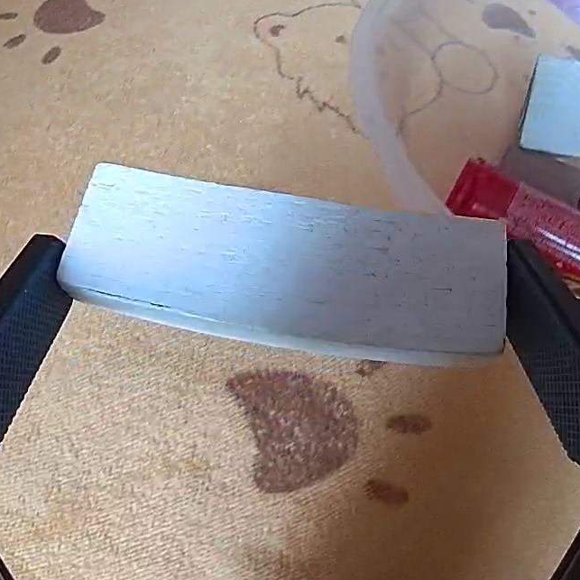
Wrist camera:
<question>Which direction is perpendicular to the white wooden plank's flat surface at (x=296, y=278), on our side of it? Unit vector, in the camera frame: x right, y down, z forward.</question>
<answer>(0.01, -0.29, -0.96)</answer>
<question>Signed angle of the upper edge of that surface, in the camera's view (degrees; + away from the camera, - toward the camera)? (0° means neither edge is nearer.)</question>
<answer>18</answer>
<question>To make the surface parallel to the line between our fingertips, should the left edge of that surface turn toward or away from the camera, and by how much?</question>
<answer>turn it toward the camera by 1 deg</answer>
